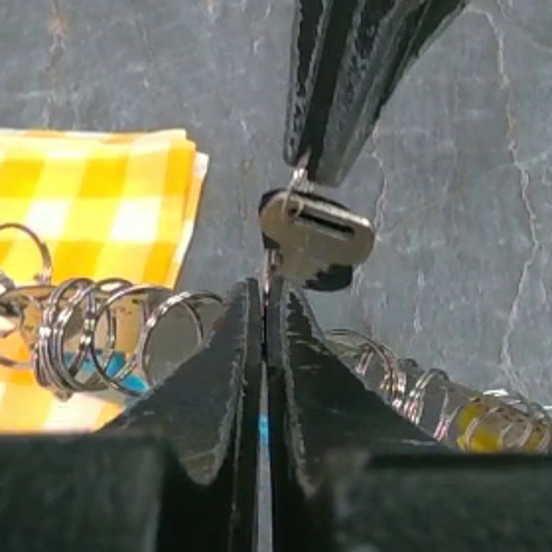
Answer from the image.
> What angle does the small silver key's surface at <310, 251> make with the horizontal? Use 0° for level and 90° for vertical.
63 degrees
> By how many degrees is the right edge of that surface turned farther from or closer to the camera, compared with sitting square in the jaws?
5 degrees farther from the camera
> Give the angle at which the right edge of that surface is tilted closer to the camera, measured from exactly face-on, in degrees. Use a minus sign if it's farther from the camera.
-8
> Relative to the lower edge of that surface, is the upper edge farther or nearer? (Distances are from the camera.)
nearer
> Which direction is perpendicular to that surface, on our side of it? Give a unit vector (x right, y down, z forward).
x=0.08, y=0.51, z=-0.86
